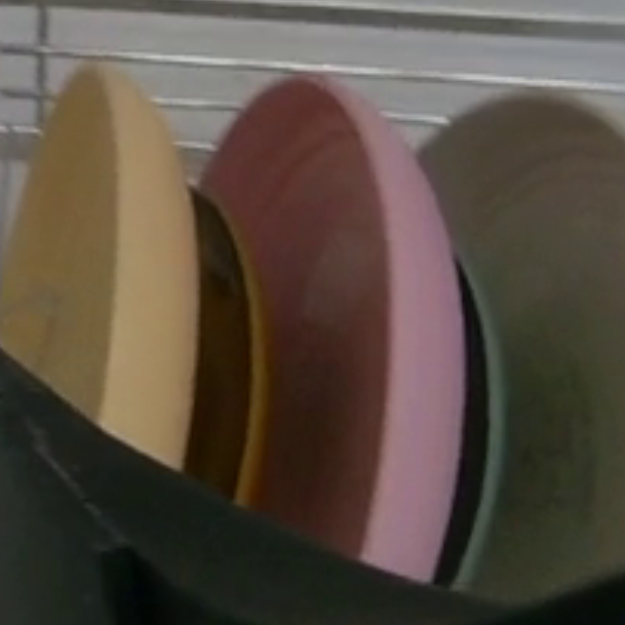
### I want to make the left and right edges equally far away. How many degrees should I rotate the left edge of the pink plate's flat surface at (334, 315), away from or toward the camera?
turn it toward the camera by 64°

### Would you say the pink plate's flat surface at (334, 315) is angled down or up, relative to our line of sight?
up

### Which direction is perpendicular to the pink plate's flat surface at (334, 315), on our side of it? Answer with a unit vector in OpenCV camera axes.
x=-0.90, y=-0.14, z=-0.42

